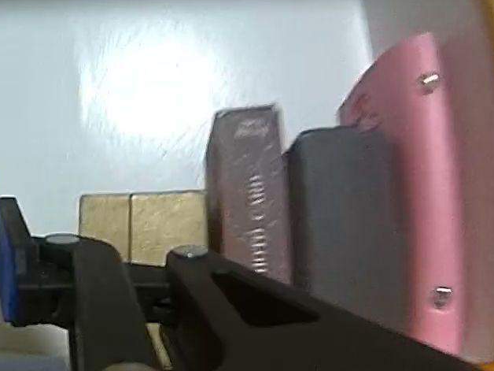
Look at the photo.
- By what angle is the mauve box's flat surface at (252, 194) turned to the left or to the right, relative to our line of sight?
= 7° to the right
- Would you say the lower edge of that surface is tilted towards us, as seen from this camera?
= yes
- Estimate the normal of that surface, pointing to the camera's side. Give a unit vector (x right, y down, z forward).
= x=0.11, y=-0.23, z=-0.97
